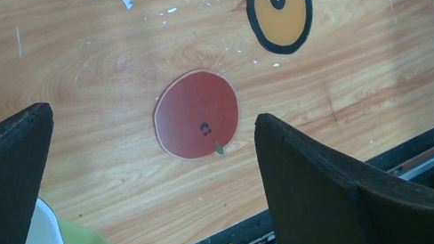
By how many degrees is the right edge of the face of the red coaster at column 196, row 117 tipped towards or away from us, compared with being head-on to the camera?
29 degrees away from us
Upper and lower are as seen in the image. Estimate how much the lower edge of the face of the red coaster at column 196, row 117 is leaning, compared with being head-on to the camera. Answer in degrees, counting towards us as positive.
-7
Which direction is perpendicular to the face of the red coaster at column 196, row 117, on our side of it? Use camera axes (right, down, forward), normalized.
x=0.53, y=0.11, z=-0.84
